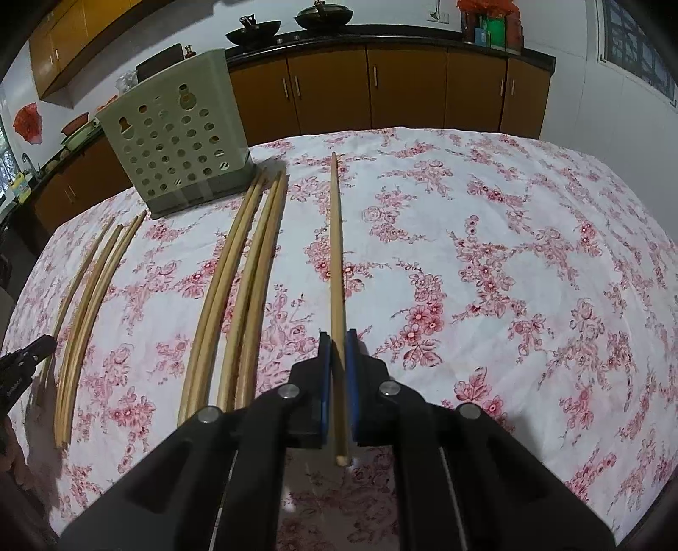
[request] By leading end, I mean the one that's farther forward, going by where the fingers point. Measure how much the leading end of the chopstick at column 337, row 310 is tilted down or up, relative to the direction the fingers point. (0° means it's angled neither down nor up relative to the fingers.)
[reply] Up by 37 degrees
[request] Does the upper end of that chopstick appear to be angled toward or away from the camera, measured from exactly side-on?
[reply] Away from the camera
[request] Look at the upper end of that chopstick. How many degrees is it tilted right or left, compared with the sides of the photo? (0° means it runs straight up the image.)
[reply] Left by 1 degree
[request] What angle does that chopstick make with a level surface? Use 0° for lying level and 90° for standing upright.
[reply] 1 degree
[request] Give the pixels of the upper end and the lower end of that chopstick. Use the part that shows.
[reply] column 334, row 152 and column 341, row 466
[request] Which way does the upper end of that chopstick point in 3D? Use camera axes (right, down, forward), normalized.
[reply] (-0.02, -0.79, 0.62)
